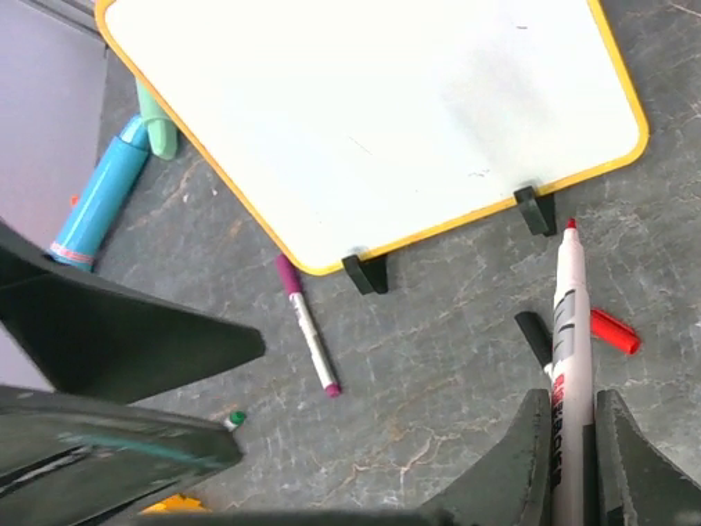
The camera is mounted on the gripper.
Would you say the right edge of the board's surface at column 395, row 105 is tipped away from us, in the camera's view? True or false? False.
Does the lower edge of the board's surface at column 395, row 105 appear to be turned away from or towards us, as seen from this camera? Away.
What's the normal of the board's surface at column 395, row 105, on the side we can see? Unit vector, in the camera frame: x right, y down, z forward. [-0.44, 0.54, -0.72]
